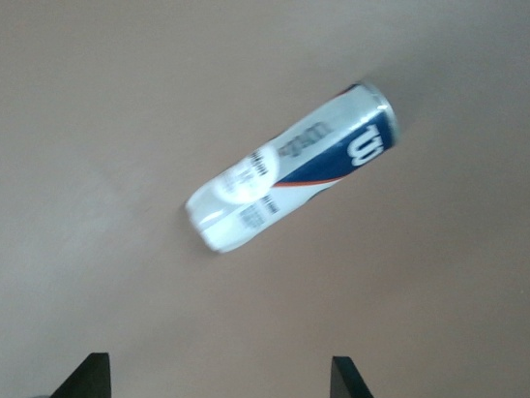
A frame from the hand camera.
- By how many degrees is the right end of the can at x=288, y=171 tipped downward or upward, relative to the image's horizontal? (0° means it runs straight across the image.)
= Up by 35°.
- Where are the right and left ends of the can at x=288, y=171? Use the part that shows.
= x=388, y=102 and x=198, y=233
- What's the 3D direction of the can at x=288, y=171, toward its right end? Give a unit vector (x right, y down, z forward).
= (0.83, -0.56, -0.02)
